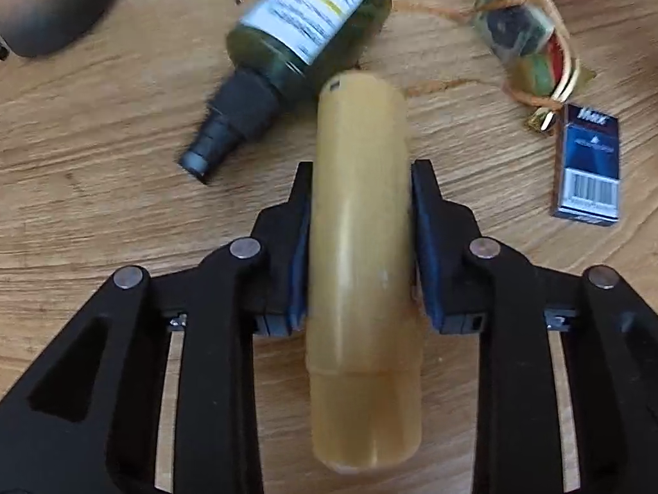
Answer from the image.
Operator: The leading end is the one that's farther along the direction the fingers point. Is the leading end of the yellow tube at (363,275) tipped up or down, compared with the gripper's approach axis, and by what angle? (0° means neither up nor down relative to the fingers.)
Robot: Up by 35°.
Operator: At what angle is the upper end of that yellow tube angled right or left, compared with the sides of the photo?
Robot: Left by 1°.
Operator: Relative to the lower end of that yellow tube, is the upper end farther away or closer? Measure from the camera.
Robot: Farther away.
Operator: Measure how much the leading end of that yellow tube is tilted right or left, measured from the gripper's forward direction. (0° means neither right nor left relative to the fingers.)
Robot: Left by 1°.
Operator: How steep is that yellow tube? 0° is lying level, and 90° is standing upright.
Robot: 4°.
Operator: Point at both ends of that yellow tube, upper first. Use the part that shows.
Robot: (360,70) and (367,473)
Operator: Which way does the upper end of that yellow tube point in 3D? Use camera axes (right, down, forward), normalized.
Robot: x=0.02, y=-0.97, z=0.25
